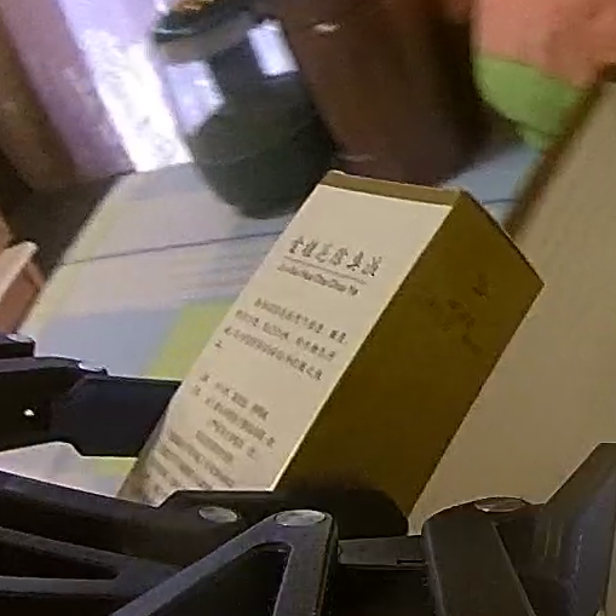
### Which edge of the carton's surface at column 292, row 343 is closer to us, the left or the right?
right

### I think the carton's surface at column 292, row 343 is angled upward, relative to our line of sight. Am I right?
yes

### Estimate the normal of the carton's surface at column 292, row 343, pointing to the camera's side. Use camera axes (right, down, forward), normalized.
[-0.65, -0.54, -0.54]

